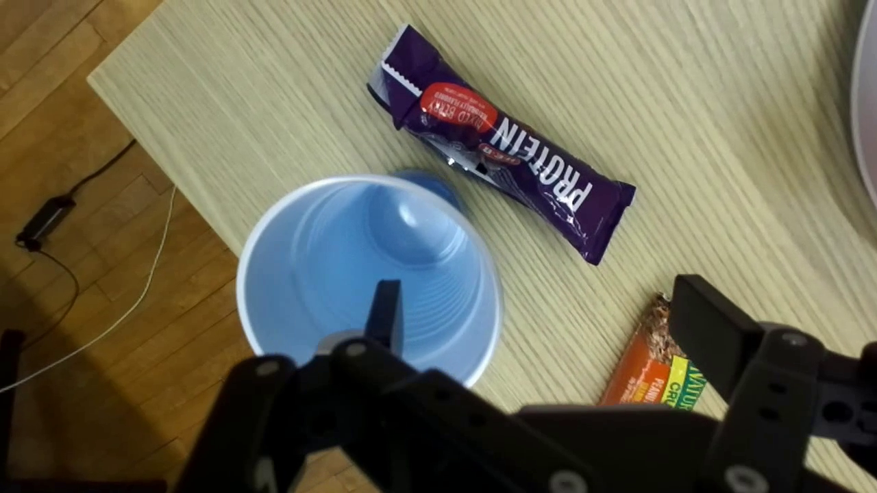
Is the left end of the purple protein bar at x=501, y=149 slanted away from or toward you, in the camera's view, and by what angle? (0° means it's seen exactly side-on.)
6 degrees toward
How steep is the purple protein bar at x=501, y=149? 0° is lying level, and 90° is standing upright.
4 degrees
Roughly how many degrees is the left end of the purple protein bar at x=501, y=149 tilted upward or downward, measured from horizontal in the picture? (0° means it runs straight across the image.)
33 degrees up
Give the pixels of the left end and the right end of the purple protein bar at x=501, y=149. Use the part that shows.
x=375, y=67 and x=626, y=231
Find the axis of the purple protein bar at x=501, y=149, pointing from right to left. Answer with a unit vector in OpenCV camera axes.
(-0.85, -0.52, -0.10)
